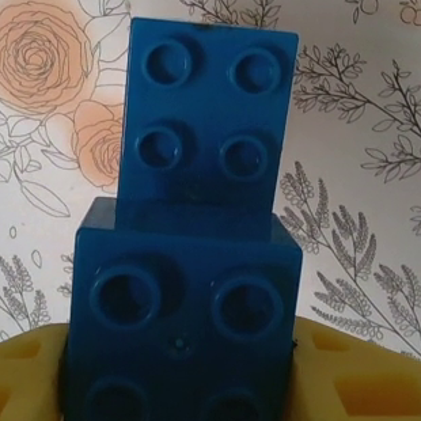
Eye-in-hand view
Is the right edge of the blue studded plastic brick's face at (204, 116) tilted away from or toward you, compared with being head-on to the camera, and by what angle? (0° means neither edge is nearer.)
away by 2 degrees
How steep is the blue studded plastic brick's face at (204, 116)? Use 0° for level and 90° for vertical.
5 degrees
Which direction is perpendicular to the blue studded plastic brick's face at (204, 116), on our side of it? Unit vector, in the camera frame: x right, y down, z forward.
[0.05, 0.27, -0.96]
